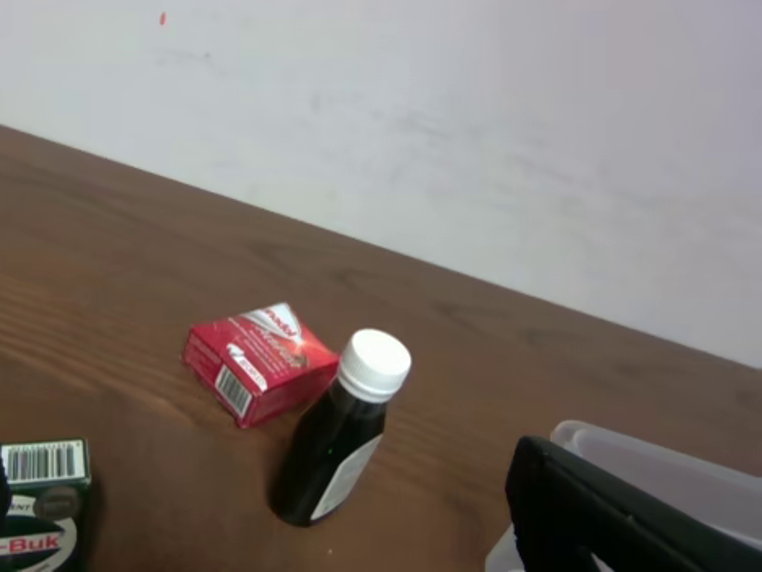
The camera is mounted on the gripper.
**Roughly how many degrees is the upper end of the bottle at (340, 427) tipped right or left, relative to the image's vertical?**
right by 27°

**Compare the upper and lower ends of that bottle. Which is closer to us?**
the upper end

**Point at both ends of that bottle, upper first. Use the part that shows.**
(388, 334) and (289, 524)

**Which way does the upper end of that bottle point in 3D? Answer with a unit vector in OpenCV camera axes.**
x=0.41, y=-0.86, z=-0.31

